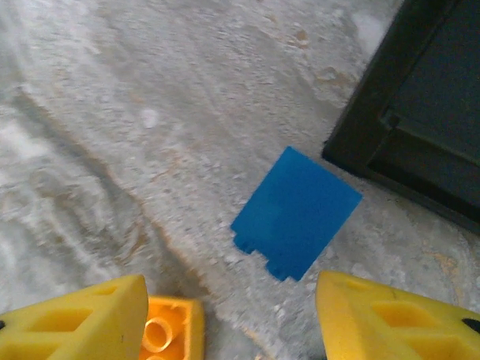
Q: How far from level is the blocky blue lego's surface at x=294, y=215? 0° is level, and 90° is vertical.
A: 1°
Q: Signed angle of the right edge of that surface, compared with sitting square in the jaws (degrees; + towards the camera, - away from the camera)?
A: 14
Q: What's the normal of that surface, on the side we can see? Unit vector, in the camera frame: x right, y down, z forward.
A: (-0.20, -0.03, -0.98)
